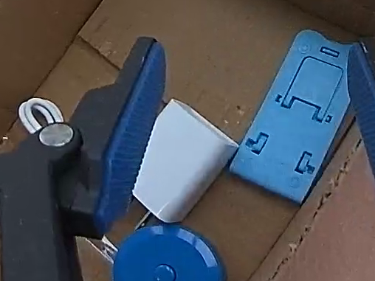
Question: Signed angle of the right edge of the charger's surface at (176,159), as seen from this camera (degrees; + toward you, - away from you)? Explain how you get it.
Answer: Normal (right, down, forward): [-0.35, -0.09, -0.93]
Result: 22

